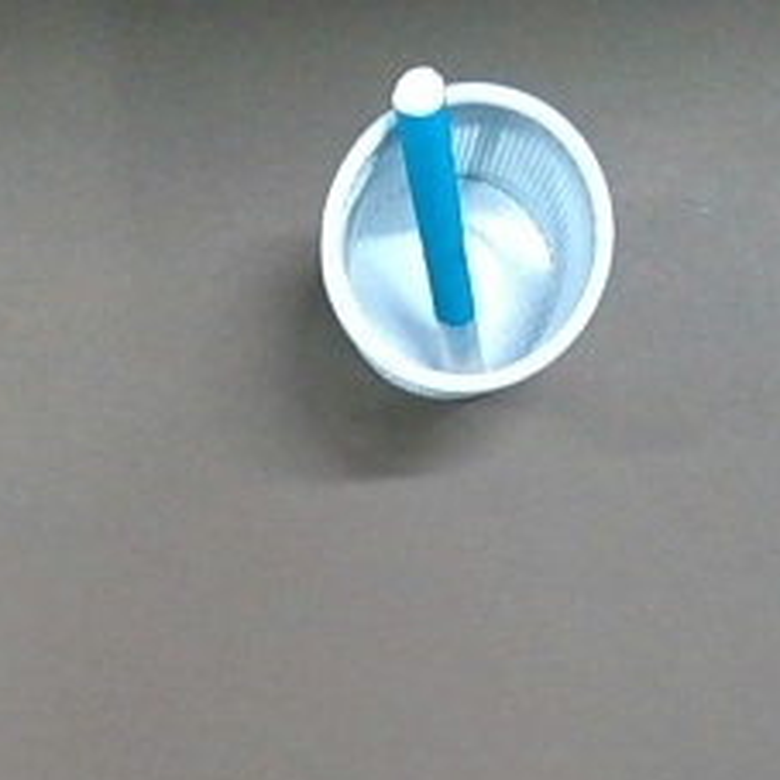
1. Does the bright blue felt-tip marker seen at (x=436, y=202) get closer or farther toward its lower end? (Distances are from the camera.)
farther
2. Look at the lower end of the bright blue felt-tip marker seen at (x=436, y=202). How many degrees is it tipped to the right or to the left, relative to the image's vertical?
10 deg to the right
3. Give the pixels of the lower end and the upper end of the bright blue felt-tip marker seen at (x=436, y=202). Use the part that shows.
(x=457, y=327) and (x=414, y=68)
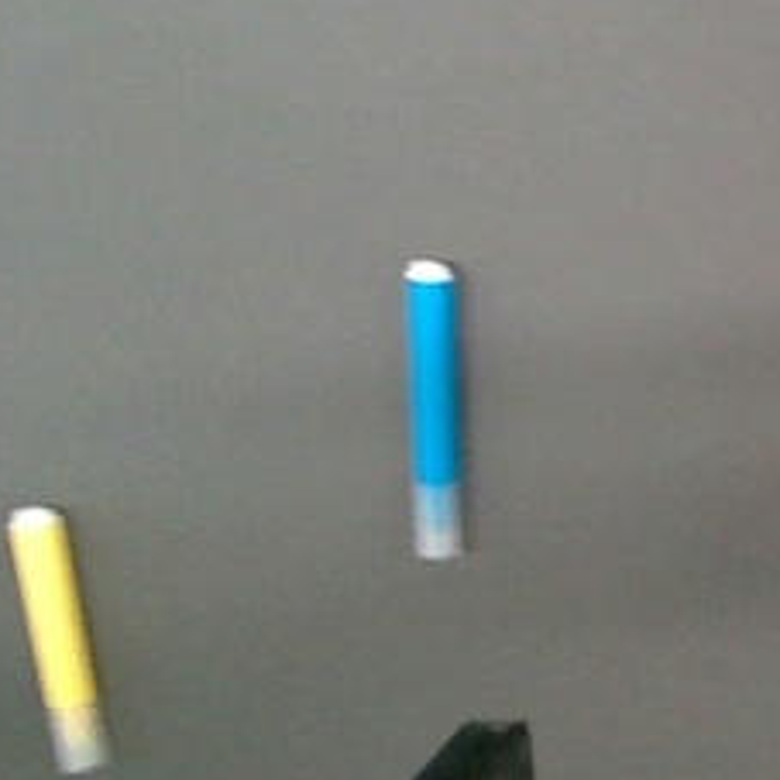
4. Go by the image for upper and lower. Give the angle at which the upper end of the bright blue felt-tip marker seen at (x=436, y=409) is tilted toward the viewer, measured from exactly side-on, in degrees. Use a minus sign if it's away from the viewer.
24
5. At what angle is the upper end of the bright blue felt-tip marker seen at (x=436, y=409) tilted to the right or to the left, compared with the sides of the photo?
1 deg to the left
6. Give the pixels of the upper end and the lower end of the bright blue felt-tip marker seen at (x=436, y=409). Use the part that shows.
(x=433, y=262) and (x=439, y=558)
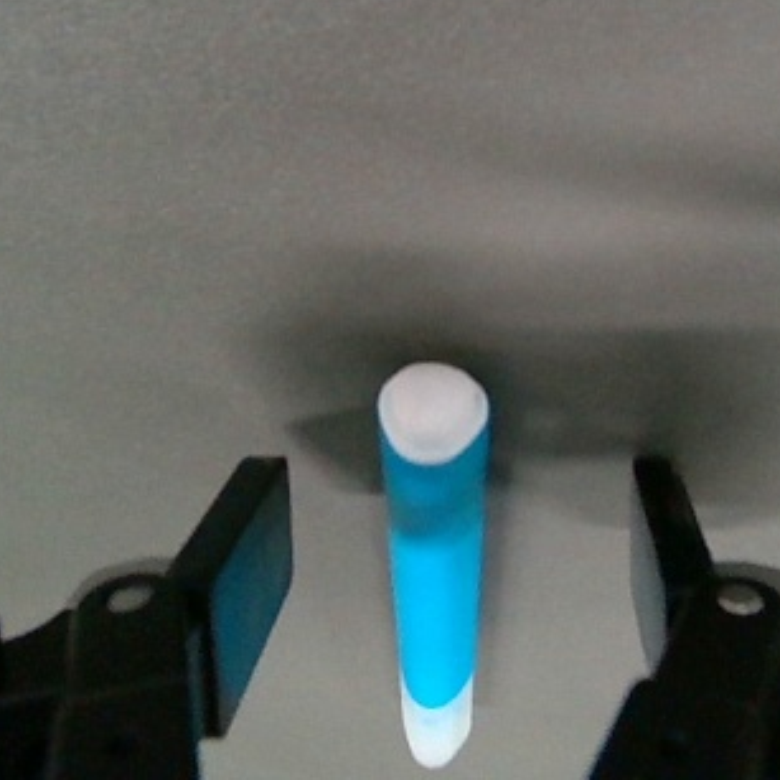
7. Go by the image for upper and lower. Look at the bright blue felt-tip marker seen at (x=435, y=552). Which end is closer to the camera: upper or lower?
the upper end
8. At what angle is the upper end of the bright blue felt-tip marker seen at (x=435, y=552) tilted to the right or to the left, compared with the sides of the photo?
0 deg
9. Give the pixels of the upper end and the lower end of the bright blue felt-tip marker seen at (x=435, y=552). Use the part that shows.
(x=435, y=364) and (x=436, y=766)
